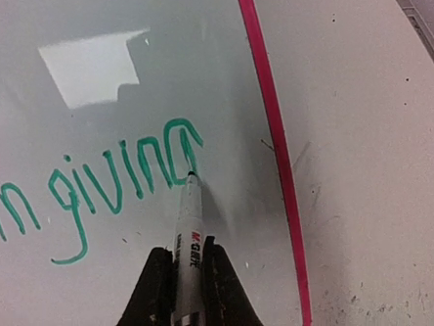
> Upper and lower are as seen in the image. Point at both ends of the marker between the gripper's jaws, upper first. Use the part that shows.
(192,171) and (186,325)
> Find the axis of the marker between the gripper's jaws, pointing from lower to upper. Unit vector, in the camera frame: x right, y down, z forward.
[-0.06, -0.31, 0.95]
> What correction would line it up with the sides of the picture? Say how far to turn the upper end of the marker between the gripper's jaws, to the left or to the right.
Turn it 2 deg left
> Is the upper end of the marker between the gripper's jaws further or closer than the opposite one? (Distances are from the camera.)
Further
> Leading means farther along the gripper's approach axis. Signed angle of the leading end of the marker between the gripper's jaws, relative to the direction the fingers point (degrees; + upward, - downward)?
-20
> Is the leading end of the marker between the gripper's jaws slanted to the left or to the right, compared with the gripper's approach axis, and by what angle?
2 deg right
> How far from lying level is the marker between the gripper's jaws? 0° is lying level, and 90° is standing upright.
41 deg
